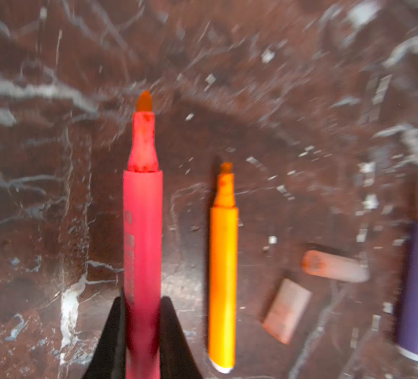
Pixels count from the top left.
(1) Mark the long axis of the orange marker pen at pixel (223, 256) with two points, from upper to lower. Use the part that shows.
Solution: (225, 162) and (220, 372)
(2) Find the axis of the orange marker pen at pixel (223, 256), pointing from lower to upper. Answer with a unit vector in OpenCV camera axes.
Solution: (0.03, -1.00, -0.03)
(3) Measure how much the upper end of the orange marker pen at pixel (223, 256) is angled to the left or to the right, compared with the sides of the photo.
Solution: right by 2°
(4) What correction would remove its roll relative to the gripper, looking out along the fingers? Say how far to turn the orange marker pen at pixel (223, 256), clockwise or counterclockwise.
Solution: turn it CCW by 1°
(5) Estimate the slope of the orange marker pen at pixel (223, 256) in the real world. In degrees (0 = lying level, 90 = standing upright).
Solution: 2°
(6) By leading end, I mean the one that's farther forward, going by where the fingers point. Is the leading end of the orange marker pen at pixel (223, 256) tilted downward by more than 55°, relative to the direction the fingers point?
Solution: no
